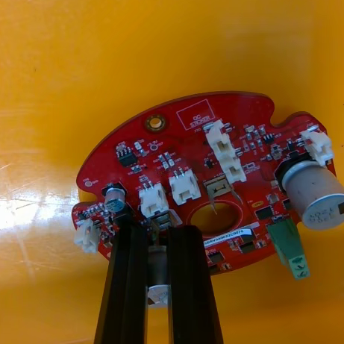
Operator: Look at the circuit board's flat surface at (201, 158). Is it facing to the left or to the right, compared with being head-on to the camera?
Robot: right
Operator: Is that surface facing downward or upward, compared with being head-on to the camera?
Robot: down
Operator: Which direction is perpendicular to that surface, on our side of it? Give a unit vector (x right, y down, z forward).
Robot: x=0.07, y=0.60, z=-0.80
